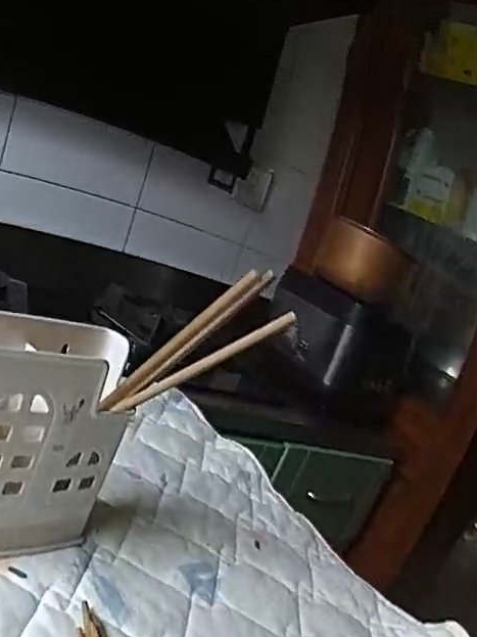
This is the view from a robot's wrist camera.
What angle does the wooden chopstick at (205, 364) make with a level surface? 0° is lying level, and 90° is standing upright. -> 49°
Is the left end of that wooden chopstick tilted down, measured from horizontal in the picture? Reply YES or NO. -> YES
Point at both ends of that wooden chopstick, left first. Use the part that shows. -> (114, 411) and (296, 317)
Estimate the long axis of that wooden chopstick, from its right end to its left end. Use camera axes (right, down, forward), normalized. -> [-0.88, 0.47, -0.04]
